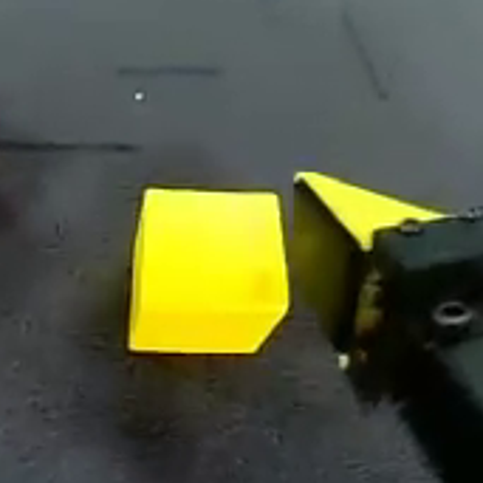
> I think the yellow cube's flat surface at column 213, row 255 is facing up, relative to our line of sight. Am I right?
Yes.
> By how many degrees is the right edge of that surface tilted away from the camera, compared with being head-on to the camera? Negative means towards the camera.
9
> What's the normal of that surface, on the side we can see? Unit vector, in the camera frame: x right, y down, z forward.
(0.18, -0.42, -0.89)
